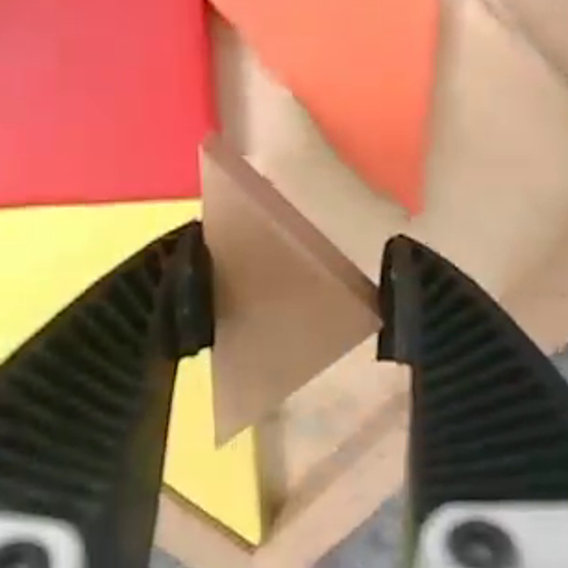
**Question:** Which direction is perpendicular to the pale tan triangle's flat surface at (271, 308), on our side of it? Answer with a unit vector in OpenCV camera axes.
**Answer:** x=-0.29, y=0.48, z=-0.83

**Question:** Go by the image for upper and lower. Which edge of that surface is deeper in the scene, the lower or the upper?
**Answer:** Lower

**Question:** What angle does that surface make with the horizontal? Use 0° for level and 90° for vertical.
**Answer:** 17°

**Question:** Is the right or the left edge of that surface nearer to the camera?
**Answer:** Right

